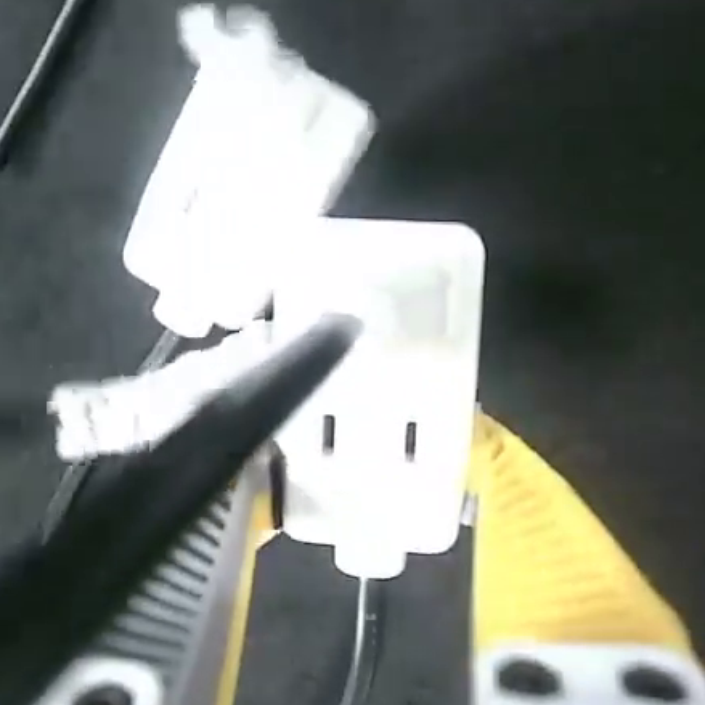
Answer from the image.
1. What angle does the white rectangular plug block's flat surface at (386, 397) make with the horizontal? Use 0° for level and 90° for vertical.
4 degrees
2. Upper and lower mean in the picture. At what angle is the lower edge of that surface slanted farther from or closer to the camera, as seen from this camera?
Farther by 20 degrees
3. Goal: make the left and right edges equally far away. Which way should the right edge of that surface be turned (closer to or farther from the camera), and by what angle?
Turn it farther from the camera by 1 degree
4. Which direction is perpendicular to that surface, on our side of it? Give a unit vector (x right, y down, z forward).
(-0.05, 0.28, -0.96)
